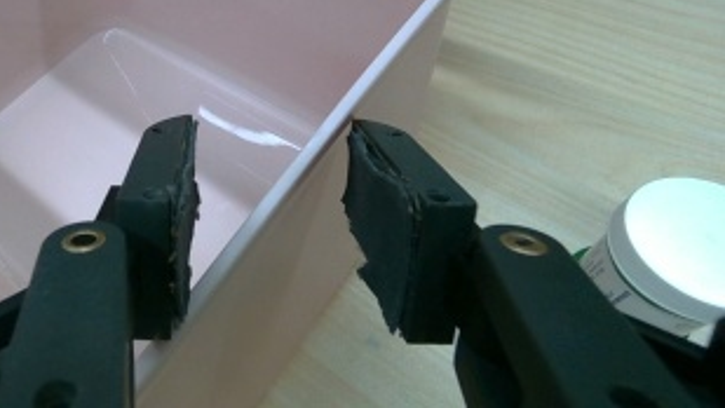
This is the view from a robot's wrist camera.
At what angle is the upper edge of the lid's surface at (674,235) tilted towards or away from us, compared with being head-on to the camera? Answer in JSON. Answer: {"direction": "away", "degrees": 29}
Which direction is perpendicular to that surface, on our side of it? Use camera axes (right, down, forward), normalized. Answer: x=0.02, y=-0.47, z=-0.88
